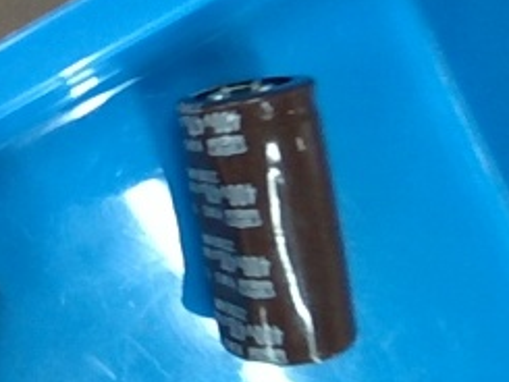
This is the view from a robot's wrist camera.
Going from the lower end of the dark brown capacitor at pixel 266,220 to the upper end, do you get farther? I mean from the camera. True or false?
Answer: false
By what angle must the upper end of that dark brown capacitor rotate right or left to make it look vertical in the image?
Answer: turn it right by 11 degrees
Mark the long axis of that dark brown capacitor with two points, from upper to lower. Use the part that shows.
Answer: 238,83 and 295,364
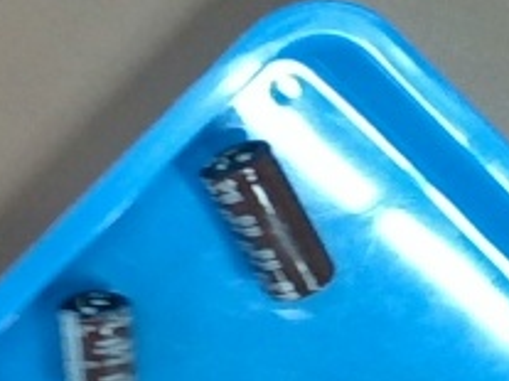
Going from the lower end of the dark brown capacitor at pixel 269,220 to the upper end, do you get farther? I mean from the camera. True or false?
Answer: false
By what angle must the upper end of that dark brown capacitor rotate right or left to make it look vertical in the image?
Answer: turn it right by 30 degrees
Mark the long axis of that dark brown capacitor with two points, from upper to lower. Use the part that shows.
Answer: 228,149 and 311,294
